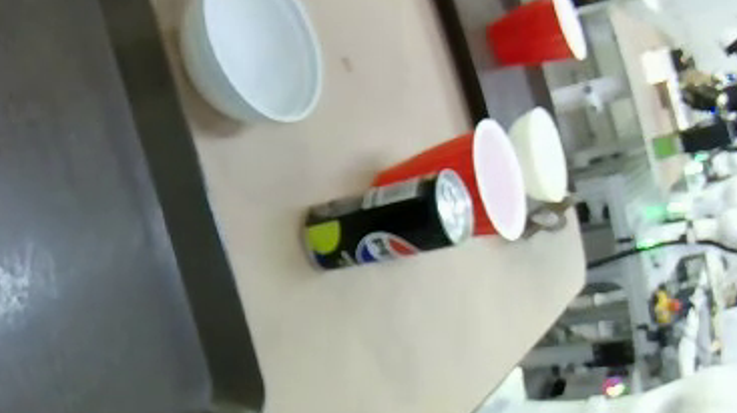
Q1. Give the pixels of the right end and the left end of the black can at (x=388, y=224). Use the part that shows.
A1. (x=472, y=206) and (x=304, y=243)

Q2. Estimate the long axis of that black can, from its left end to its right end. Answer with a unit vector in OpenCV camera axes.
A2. (0.83, -0.21, -0.52)

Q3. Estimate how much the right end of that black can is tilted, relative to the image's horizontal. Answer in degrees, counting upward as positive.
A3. 12

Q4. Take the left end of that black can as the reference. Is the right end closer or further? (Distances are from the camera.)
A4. closer

